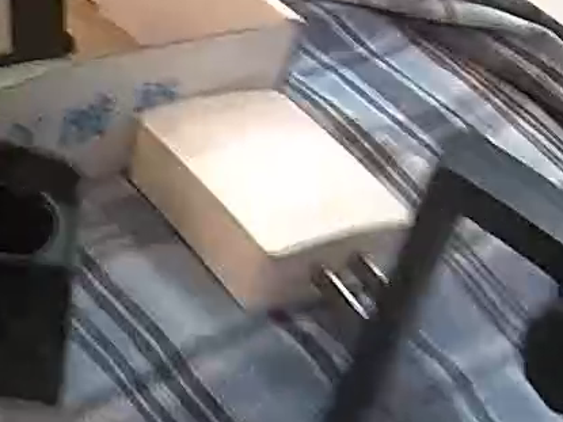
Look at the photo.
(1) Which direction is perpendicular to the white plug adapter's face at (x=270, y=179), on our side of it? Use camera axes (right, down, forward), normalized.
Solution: [0.29, -0.71, -0.64]
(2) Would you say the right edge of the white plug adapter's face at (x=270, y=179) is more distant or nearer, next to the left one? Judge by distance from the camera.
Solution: More distant
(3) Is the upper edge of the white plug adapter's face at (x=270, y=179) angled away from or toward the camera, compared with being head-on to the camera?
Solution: Away
